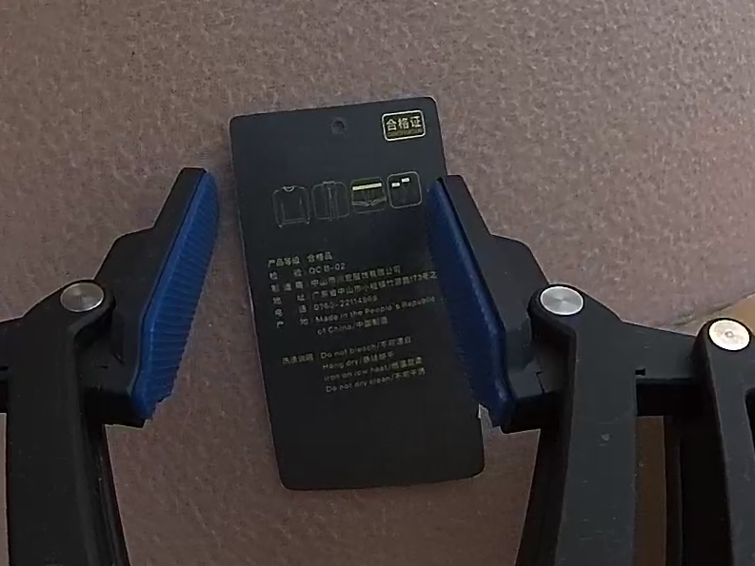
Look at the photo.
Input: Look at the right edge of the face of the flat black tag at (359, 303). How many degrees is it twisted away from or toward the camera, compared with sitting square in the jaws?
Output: 6 deg away
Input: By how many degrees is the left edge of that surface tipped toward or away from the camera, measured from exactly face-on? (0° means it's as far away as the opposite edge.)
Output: 11 deg toward
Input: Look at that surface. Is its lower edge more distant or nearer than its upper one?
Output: more distant
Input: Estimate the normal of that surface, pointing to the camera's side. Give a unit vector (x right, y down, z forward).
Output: x=0.21, y=0.16, z=-0.96
